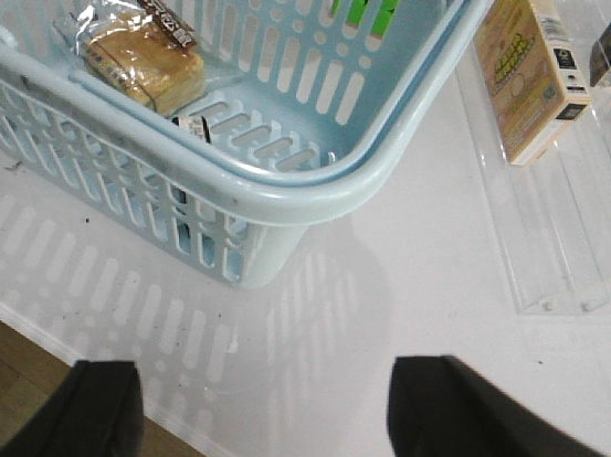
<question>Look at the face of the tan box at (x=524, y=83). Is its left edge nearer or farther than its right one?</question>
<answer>Farther.</answer>
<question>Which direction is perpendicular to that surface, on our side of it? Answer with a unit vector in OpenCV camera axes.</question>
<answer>x=-0.98, y=-0.02, z=-0.22</answer>
